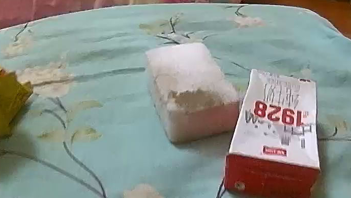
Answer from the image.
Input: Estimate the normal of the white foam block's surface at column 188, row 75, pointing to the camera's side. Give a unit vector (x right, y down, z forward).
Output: x=-0.09, y=-0.76, z=-0.64
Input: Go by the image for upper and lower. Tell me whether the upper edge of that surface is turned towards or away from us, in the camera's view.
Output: Away.
